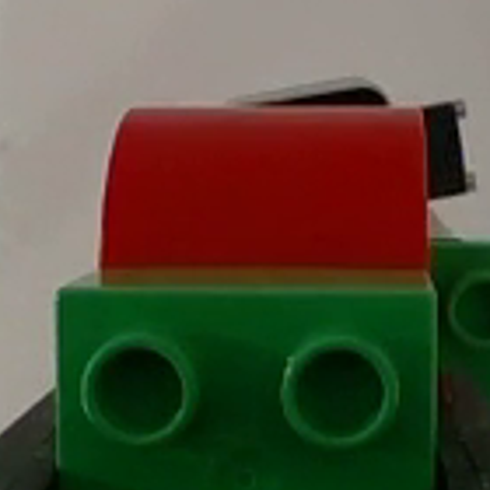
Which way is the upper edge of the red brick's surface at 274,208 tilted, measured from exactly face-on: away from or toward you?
Away from me.

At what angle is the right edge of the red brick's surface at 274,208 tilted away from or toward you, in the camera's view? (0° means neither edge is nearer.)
2° toward me.

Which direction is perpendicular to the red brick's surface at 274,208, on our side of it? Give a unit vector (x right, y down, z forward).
x=-0.05, y=-0.32, z=-0.94

